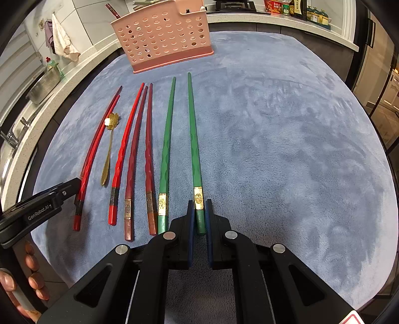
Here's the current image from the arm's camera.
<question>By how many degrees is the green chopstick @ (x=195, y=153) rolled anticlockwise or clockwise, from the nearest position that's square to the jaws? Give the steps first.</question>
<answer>Ends: upper (x=189, y=72); lower (x=202, y=234)
Axis, lower to upper (right, down, forward): (-0.08, -0.85, 0.52)
Fingers: (0.00, -0.22, 0.98)
Result: 7 deg anticlockwise</answer>
